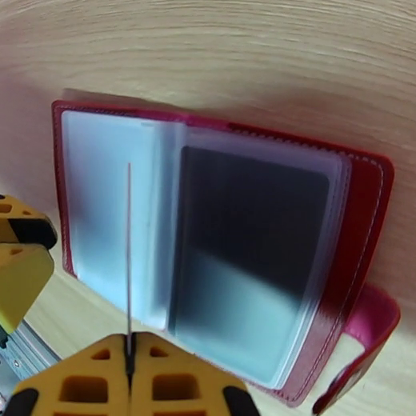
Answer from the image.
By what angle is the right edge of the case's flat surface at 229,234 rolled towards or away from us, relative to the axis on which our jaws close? 44° towards.
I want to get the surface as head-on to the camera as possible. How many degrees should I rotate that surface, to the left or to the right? Turn it 30° right.
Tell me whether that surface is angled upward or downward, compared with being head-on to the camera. Down.
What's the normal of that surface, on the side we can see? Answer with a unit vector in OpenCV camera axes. [-0.52, 0.26, -0.81]
